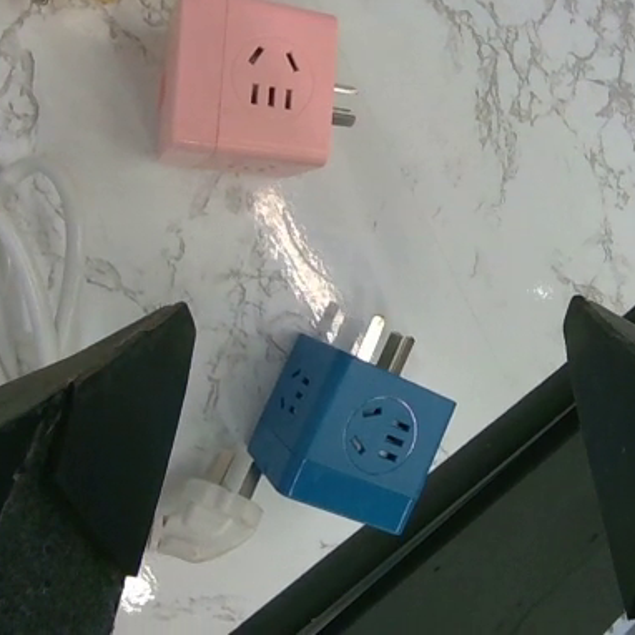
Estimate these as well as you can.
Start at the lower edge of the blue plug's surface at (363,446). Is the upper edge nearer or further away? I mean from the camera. Nearer.
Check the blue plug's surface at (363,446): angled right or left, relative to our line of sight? Right.
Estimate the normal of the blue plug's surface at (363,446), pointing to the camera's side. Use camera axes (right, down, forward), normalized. x=0.31, y=0.11, z=-0.95
